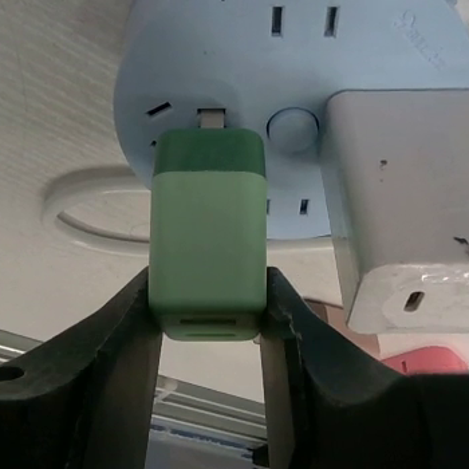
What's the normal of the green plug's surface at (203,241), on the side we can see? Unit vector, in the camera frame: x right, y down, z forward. x=-0.04, y=-0.19, z=-0.98
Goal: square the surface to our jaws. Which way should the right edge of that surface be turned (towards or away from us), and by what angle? turn it away from us by 2 degrees
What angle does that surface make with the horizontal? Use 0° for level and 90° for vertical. 63 degrees
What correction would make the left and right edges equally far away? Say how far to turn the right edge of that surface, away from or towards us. turn it away from us by 6 degrees
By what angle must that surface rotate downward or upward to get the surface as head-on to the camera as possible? turn it down by 10 degrees
